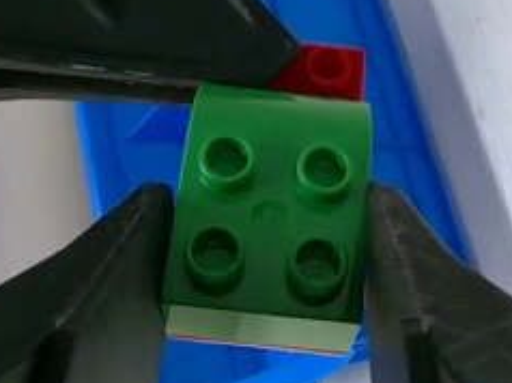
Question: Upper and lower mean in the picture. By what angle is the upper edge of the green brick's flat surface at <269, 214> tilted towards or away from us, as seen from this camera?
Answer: Away by 26 deg.

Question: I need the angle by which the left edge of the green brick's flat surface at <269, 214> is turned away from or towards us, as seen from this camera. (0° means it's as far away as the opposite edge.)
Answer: 0 deg.

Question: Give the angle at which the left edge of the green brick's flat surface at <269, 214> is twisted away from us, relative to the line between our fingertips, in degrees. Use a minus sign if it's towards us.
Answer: -2

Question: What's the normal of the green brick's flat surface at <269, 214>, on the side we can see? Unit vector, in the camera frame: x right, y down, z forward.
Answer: (-0.01, -0.47, -0.88)

